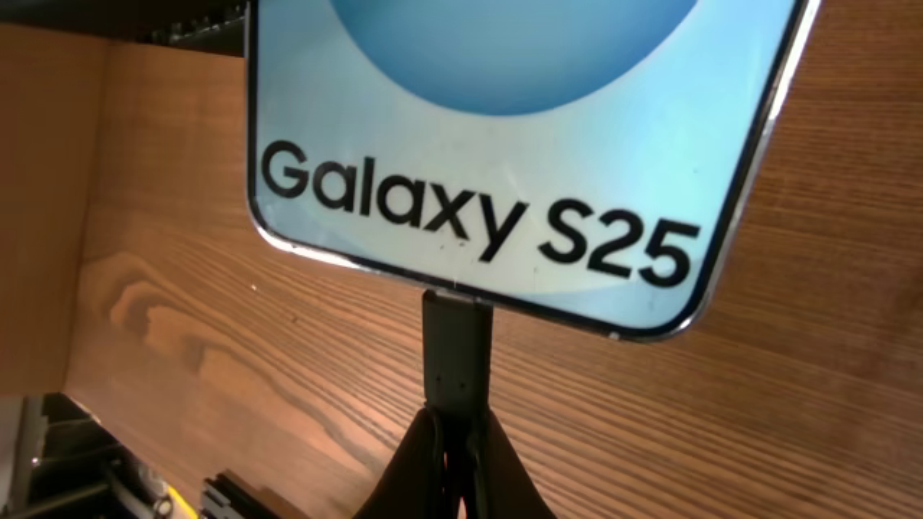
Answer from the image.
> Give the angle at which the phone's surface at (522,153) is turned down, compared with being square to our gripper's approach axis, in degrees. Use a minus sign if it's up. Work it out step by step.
Normal (right, down, forward): (-0.29, 0.23, -0.93)
Fingers: (0.00, -0.42, 0.91)
Result: -11
